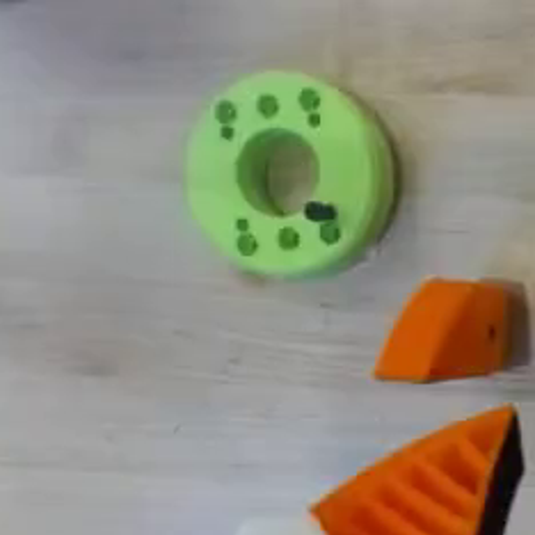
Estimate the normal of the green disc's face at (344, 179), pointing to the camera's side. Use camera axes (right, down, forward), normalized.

x=-0.53, y=-0.05, z=-0.85

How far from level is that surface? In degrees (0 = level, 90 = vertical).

1°

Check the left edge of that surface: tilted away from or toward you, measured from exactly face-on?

Away

